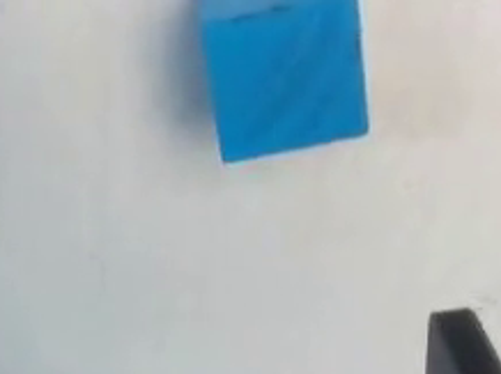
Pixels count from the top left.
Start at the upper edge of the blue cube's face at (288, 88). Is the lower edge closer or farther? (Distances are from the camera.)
Farther.
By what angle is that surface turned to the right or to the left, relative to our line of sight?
0 deg.
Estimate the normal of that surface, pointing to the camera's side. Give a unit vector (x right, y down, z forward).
x=-0.02, y=0.40, z=-0.92
